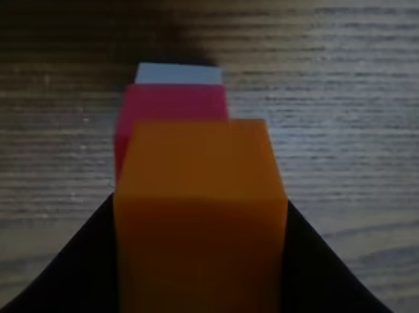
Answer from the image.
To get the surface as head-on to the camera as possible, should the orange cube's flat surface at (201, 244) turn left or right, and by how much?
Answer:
turn it 3° left
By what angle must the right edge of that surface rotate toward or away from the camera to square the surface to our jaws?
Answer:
turn it 5° toward the camera
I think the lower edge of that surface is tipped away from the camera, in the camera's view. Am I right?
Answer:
yes
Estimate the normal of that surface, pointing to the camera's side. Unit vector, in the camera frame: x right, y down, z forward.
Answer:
[0.06, 0.40, -0.91]
